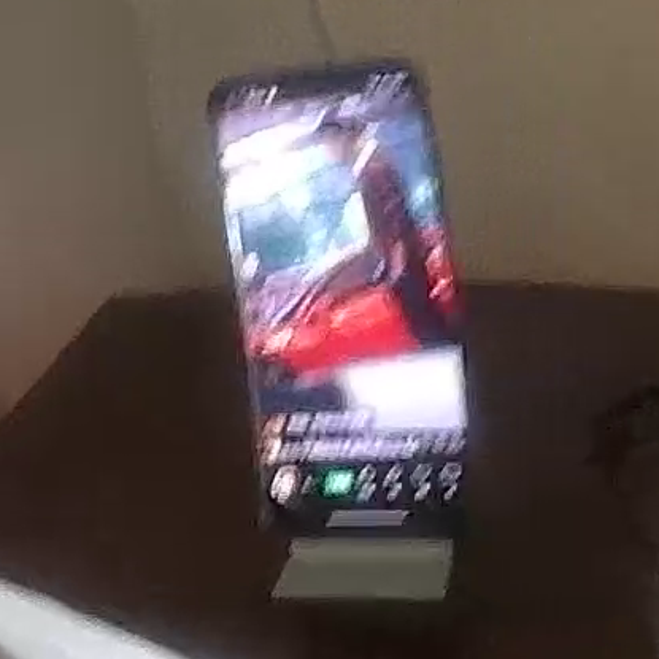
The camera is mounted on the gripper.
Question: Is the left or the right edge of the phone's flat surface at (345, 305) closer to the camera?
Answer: the right edge

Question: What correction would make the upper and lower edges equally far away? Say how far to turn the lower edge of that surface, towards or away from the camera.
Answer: turn it 3 deg away from the camera

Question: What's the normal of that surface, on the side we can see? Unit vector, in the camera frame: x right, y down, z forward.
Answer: (-0.19, -0.03, -0.98)

